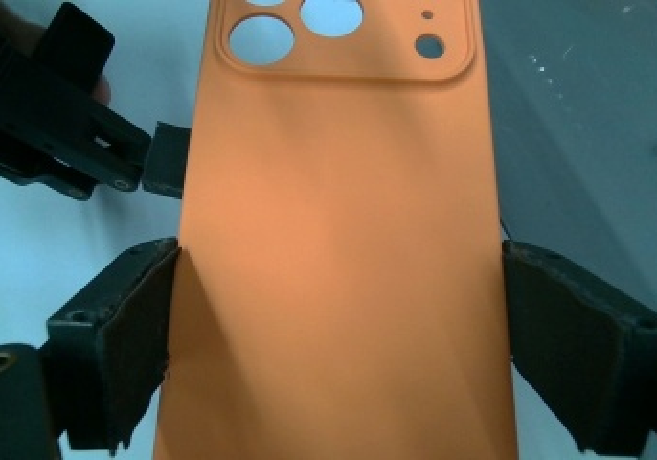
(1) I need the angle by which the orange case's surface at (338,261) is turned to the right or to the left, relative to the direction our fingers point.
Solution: Left by 3°
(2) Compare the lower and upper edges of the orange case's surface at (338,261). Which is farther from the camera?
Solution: Upper
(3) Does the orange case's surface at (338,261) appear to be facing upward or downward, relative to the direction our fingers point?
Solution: Up
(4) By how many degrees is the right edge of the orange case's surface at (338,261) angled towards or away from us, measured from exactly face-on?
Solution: Away by 4°
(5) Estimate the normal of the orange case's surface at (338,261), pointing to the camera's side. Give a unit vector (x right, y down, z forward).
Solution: x=0.04, y=-0.23, z=-0.97
